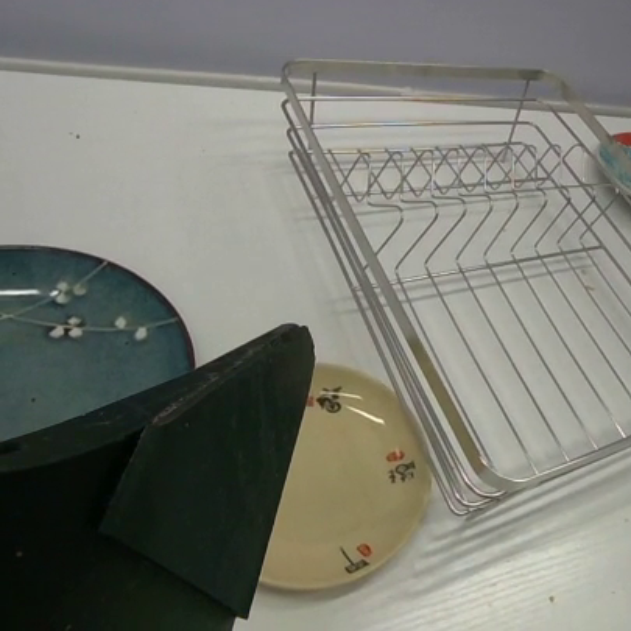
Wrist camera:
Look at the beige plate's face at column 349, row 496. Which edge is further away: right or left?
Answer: right
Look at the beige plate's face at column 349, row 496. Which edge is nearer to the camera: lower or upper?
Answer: lower
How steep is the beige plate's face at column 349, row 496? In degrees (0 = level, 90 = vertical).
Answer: 1°
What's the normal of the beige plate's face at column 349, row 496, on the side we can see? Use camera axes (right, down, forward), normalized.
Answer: x=0.13, y=-0.60, z=-0.79
